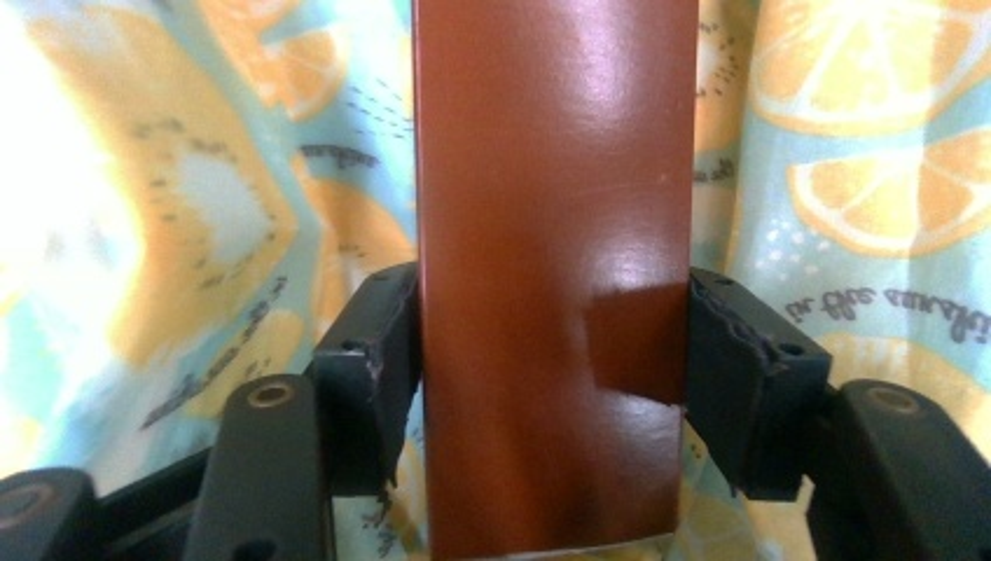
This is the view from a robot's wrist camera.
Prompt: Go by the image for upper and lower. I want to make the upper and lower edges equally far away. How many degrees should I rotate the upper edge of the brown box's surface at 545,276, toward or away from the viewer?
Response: turn it 4° away from the viewer

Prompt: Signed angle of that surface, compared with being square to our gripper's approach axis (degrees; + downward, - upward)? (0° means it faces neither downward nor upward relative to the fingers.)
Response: -14

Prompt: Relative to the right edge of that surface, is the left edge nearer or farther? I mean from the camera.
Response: nearer

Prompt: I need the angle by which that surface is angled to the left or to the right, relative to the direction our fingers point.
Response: 5° right

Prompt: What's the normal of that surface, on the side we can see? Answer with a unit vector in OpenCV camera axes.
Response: x=0.09, y=0.07, z=-0.99

